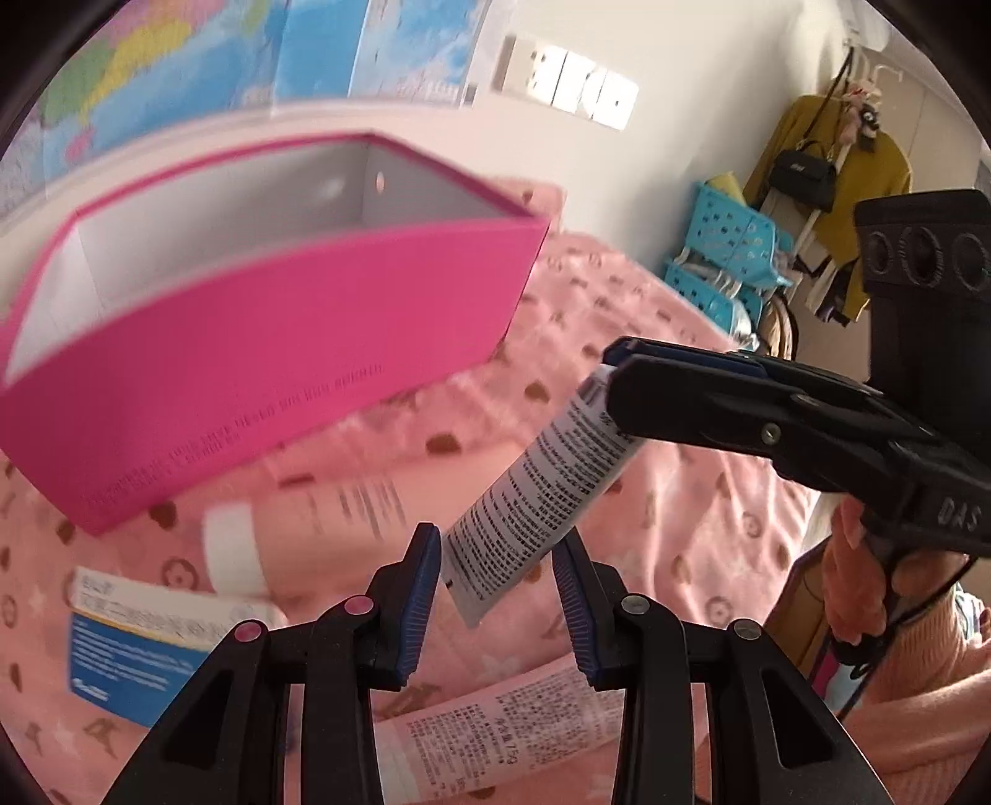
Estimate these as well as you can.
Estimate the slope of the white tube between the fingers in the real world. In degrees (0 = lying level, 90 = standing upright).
62 degrees.
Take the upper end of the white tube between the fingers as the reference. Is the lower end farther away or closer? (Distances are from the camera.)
Farther away.
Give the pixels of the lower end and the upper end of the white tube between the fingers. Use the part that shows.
443,605 and 633,381
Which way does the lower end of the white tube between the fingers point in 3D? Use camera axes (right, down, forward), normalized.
x=-0.52, y=0.78, z=0.34
